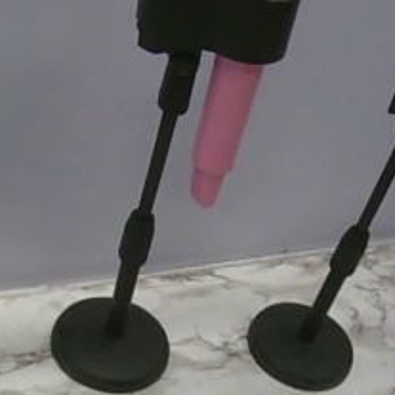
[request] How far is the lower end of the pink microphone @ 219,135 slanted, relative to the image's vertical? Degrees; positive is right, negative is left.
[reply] -15
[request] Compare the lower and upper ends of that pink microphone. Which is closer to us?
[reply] Upper
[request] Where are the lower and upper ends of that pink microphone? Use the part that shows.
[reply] 201,205 and 239,59
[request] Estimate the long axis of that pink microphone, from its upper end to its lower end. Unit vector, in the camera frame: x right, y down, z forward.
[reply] (-0.21, 0.77, 0.60)
